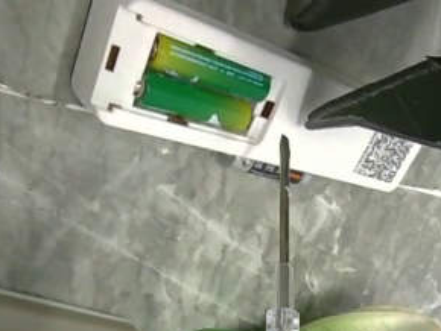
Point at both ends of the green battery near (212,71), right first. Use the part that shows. (269,92) and (152,49)
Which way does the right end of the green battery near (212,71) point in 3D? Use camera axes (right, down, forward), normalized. [0.77, 0.16, 0.62]
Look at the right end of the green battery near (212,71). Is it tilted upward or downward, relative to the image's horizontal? Downward.
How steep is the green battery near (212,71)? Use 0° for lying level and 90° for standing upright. 1 degree.
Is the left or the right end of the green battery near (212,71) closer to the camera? The left end.
